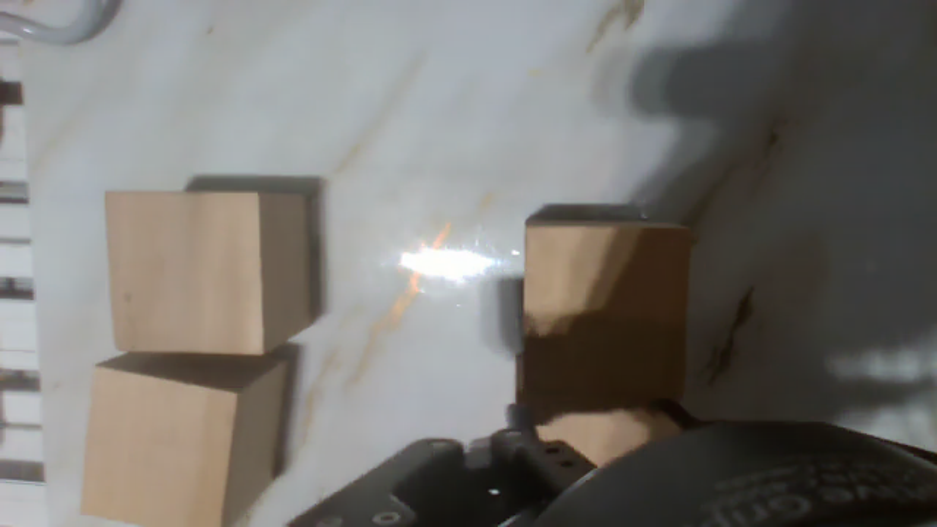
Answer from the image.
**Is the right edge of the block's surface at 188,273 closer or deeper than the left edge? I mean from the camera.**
Closer.

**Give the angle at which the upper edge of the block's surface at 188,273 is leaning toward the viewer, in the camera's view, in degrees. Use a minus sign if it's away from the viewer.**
9

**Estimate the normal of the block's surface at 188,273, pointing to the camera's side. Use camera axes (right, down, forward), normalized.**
[-0.08, 0.13, -0.99]

